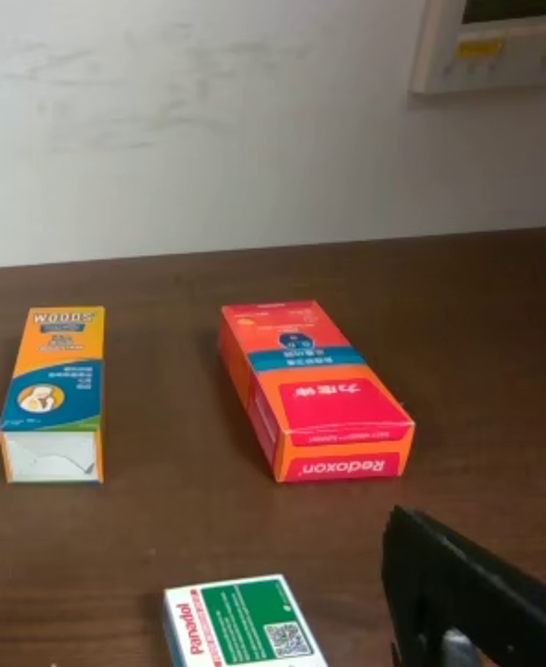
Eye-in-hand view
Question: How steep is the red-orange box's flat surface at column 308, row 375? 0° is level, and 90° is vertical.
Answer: 1 degree

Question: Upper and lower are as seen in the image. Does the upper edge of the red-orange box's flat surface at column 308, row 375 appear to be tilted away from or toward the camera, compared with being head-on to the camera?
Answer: away

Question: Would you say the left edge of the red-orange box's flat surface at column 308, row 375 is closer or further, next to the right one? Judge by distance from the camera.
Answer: closer

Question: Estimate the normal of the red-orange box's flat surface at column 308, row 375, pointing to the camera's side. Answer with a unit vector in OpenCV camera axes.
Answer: [0.08, -0.86, -0.50]

